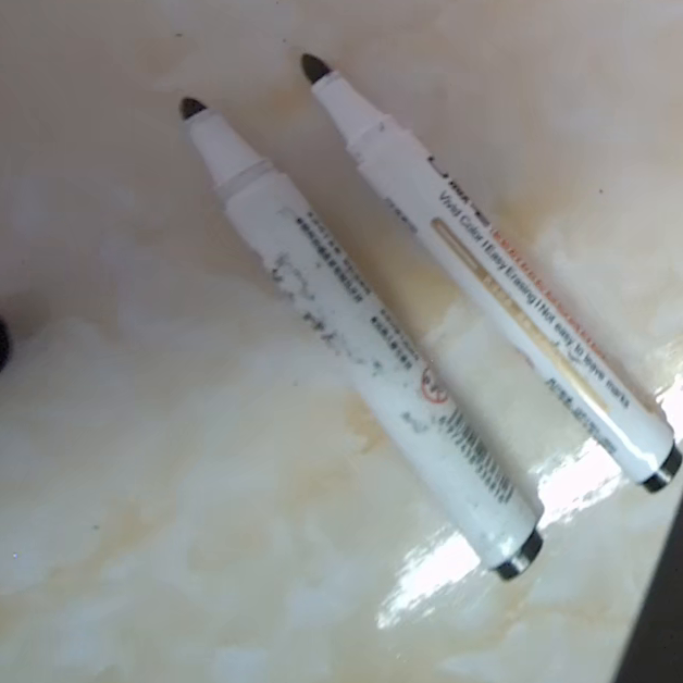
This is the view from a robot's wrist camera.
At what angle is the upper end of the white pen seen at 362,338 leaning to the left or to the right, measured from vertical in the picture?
Left by 36°.
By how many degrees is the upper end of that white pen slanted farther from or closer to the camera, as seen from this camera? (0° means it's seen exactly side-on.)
Closer by 5°.
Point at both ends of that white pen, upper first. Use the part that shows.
187,97 and 529,565
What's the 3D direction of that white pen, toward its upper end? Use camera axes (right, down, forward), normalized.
[-0.59, -0.80, -0.06]
